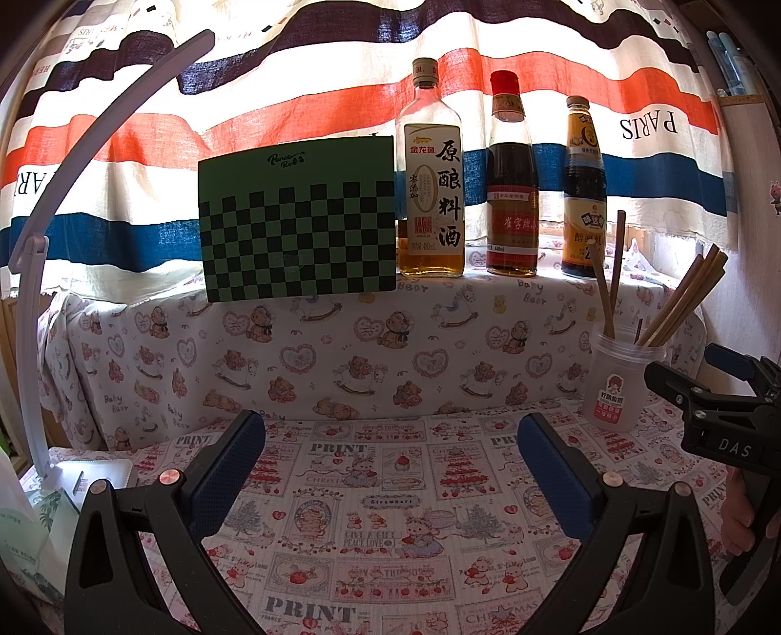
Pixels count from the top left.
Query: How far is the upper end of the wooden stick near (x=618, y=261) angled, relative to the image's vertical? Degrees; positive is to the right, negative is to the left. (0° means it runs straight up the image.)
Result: 6
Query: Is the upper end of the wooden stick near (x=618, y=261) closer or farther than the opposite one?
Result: closer
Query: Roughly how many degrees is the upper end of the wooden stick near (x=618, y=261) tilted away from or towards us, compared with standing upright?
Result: towards by 24 degrees
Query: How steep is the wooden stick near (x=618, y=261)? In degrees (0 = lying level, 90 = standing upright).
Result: 66 degrees
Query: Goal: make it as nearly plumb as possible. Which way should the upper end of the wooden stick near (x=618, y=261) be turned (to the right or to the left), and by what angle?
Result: turn it left by 2 degrees
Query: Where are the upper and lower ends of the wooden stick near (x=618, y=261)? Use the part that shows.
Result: (x=621, y=209) and (x=610, y=313)
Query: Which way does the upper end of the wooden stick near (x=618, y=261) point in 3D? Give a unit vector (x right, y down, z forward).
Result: x=-0.27, y=-0.79, z=-0.55
